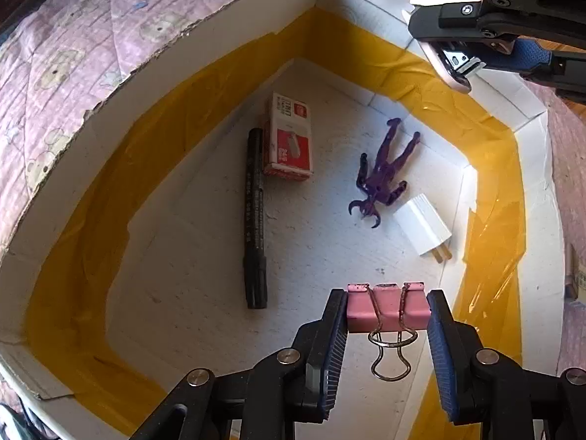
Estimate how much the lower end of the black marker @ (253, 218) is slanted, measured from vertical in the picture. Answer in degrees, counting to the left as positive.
-1

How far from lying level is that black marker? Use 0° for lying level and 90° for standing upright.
1°

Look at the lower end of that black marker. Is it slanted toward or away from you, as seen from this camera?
Toward me

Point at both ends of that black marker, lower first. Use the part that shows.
(258, 308) and (256, 128)

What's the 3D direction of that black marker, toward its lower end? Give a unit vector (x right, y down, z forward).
[0.06, 0.94, -0.33]

